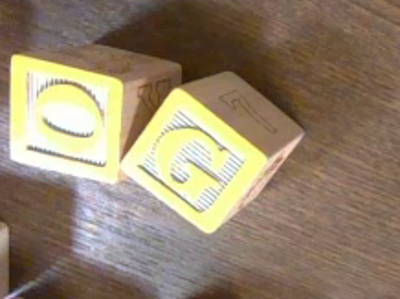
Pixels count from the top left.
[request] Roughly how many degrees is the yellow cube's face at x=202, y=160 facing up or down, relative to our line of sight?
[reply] down by 17°
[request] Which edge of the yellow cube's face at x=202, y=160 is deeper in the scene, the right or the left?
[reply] the left edge
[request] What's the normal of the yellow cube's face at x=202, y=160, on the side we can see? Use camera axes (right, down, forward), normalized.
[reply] (-0.45, 0.25, -0.86)
